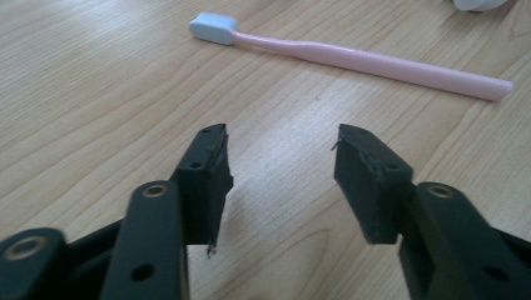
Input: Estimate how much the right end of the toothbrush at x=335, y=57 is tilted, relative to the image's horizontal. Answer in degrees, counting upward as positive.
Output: -12
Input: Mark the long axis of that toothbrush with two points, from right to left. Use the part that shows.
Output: x=509, y=93 and x=189, y=27
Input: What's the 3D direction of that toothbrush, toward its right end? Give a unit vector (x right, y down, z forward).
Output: [0.96, 0.25, -0.12]
